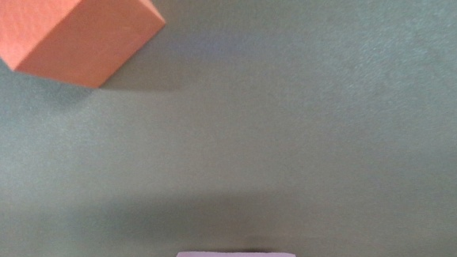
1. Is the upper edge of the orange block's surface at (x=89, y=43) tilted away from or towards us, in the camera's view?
towards us
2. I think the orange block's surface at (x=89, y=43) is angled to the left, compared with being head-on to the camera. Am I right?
no
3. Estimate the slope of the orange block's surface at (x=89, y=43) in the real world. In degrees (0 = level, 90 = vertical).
86 degrees
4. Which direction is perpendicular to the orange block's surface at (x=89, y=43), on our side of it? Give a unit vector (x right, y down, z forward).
(0.62, 0.78, -0.07)
